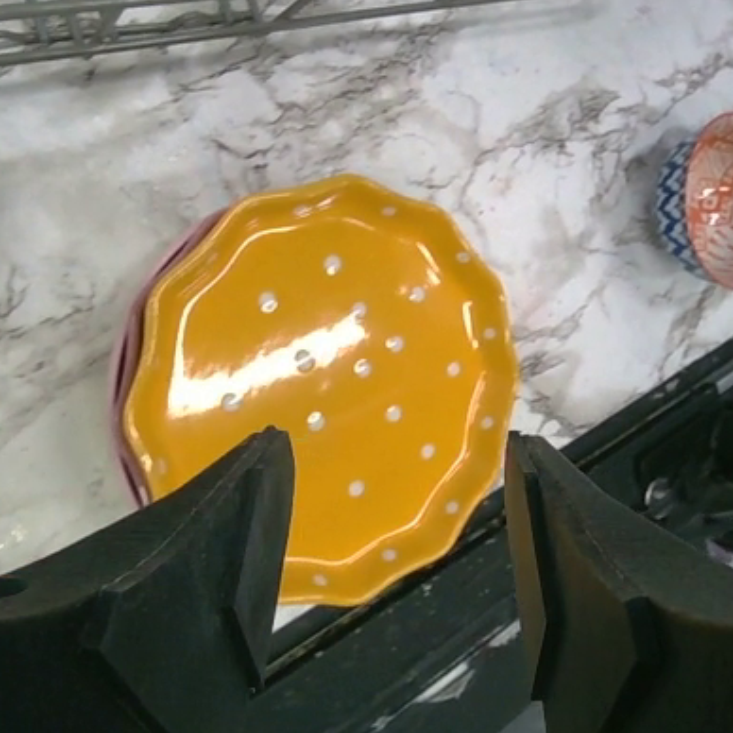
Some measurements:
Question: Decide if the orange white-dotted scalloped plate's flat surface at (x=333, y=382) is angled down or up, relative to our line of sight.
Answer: down

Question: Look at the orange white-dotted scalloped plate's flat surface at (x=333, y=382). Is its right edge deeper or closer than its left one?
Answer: deeper

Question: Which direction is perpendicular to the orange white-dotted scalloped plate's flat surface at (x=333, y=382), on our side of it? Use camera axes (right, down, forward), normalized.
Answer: [0.50, 0.11, -0.86]

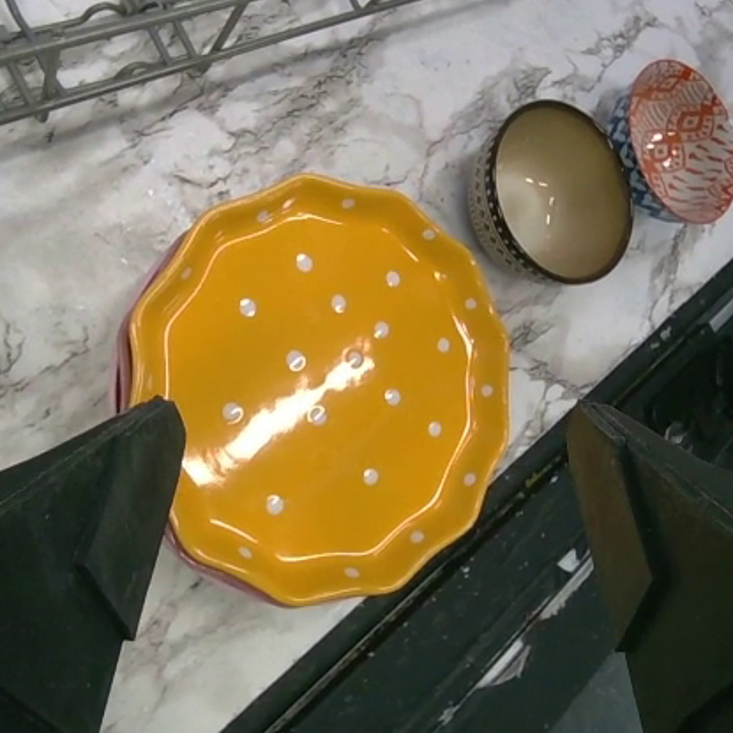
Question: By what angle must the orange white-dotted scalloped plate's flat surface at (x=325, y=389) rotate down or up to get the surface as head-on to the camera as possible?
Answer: turn it down by 1°

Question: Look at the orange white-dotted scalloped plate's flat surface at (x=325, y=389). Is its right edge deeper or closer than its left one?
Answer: deeper

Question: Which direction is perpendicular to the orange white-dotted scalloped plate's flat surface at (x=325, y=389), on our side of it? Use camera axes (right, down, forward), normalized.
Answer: [0.49, -0.05, -0.87]

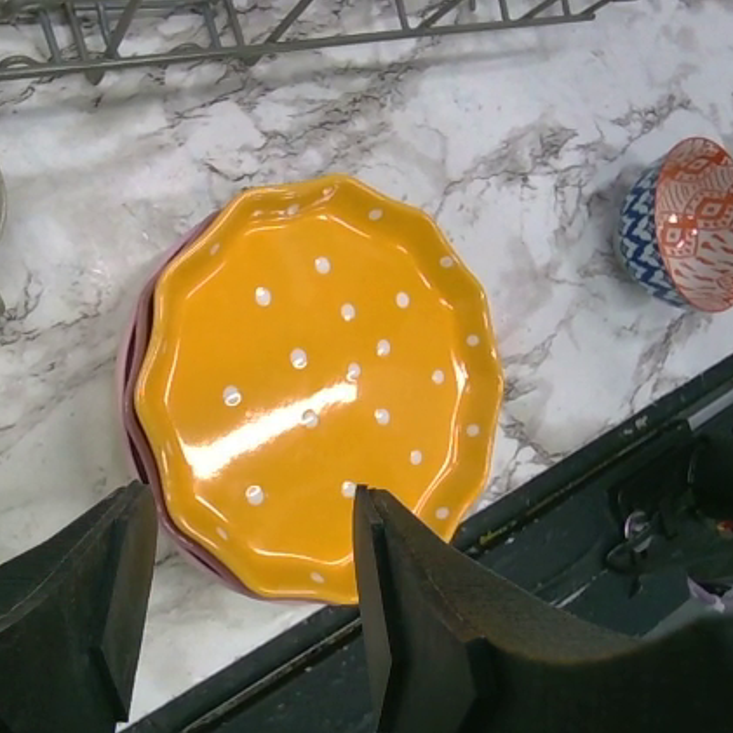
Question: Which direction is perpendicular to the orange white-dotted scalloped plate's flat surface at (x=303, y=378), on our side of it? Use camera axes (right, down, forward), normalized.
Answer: [0.58, -0.04, -0.81]

